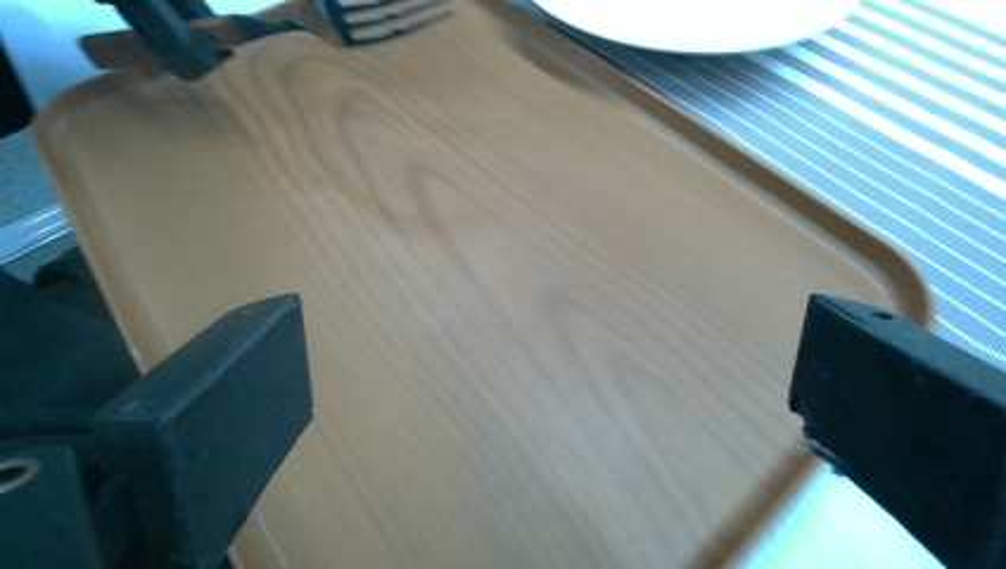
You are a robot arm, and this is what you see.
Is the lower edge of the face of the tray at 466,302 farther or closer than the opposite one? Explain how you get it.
Normal (right, down, forward): (-0.02, -0.53, -0.85)
Result: closer
